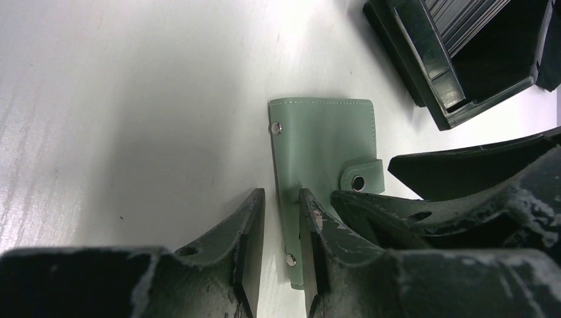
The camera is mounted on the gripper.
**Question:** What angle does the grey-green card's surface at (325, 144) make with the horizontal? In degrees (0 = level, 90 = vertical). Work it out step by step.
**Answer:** Normal (right, down, forward): [0.55, -0.05, -0.83]
Up: [0.58, -0.05, -0.81]
Result: 2°

